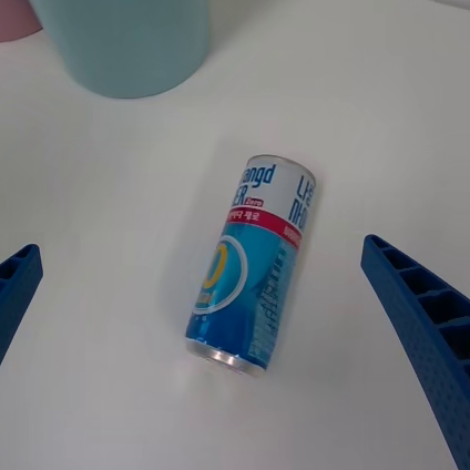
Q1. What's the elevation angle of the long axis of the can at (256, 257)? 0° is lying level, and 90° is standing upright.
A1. 2 degrees.

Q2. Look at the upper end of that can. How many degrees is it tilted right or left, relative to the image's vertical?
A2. Right by 17 degrees.

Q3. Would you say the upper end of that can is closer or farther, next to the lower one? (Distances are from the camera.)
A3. Farther.

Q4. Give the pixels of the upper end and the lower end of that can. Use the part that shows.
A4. (286, 158) and (224, 365)

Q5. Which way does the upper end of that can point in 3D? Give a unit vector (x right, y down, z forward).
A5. x=0.31, y=-0.91, z=0.27

